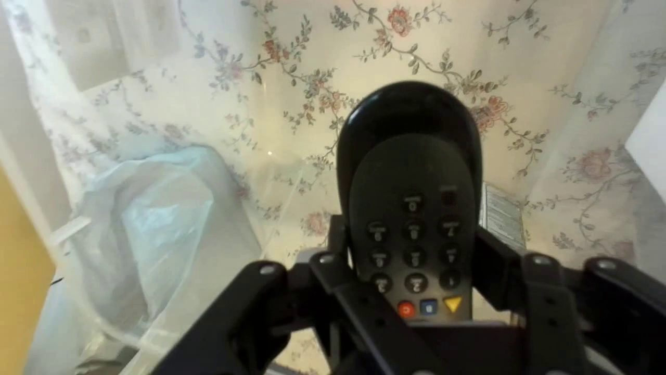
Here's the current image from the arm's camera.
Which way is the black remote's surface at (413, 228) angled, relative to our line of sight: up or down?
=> down
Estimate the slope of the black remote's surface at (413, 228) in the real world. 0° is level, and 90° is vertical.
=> 22°
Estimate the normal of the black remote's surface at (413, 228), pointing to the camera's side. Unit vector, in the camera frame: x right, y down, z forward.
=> x=-0.09, y=0.24, z=-0.97
